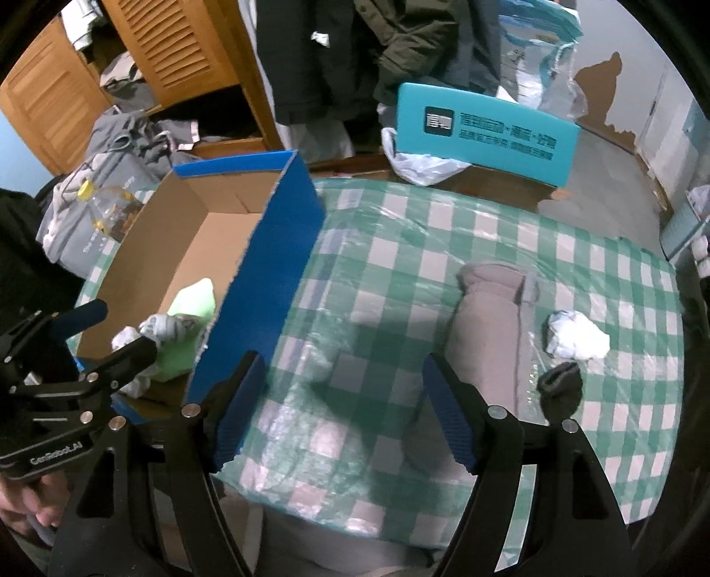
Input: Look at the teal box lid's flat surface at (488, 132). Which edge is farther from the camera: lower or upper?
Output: lower
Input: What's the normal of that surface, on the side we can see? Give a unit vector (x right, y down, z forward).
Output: (-0.26, 0.71, -0.66)
